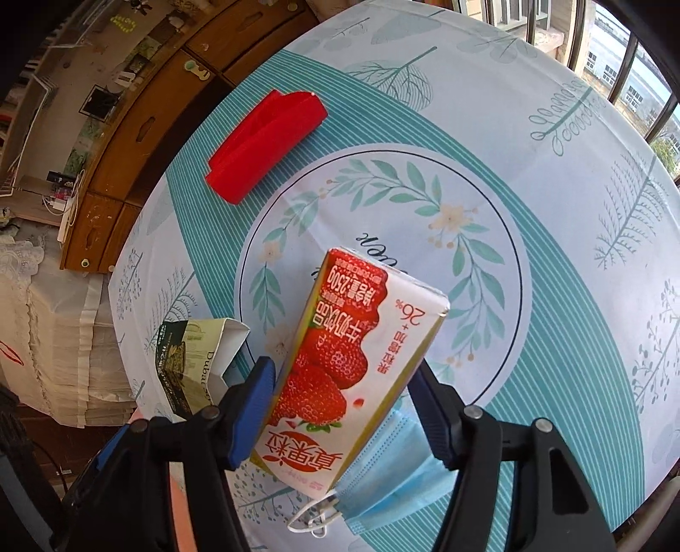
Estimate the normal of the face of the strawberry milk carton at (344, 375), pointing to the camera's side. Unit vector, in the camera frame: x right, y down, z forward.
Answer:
[-0.21, -0.01, -0.98]
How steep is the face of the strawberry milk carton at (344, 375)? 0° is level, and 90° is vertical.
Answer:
12°
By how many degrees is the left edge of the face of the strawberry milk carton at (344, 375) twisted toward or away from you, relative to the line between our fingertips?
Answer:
away from me by 12°
